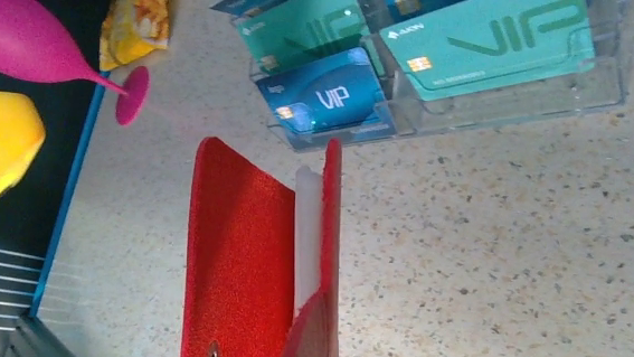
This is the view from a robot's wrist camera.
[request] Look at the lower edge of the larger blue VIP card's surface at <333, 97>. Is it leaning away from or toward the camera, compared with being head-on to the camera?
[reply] Away from the camera
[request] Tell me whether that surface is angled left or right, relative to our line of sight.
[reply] Left
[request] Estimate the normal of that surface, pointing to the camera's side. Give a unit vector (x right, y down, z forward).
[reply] [-0.47, 0.65, -0.60]
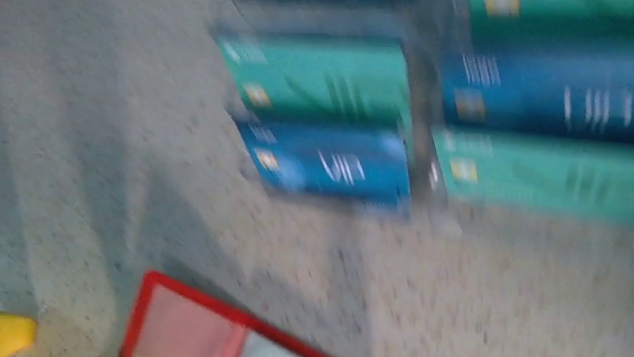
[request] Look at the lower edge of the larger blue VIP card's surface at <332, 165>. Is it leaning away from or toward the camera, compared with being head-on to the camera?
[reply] Away from the camera
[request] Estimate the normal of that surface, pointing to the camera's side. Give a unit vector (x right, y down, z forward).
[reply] [-0.43, 0.67, -0.60]
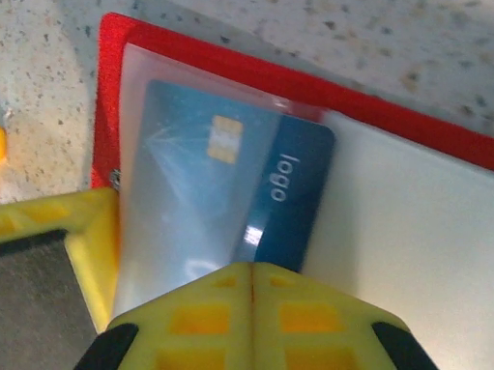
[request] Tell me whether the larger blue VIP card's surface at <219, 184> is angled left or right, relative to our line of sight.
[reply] Left
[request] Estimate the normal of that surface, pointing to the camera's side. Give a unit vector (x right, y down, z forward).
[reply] [-0.49, 0.16, -0.86]
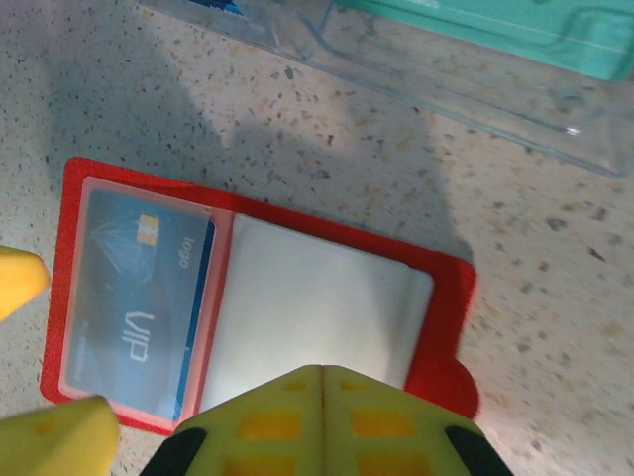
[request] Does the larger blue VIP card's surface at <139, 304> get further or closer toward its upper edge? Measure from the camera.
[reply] Closer
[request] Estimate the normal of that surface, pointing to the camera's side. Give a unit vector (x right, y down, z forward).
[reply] [-0.17, 0.12, -0.98]
